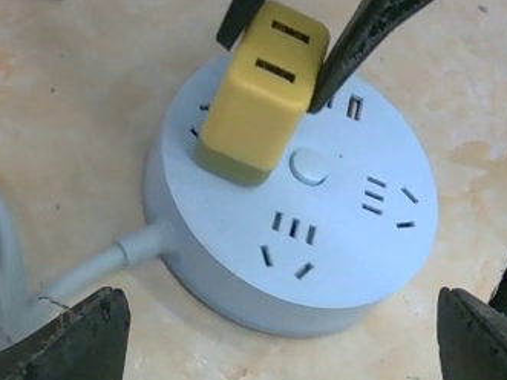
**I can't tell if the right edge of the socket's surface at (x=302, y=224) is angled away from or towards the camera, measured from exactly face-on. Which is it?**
Away from the camera.

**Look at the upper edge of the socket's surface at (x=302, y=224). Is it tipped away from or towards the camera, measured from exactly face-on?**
Away from the camera.

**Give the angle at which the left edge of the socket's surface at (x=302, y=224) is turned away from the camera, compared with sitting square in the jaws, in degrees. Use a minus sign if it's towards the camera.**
-21

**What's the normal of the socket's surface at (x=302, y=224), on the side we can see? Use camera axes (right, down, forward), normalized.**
[0.33, -0.43, -0.84]

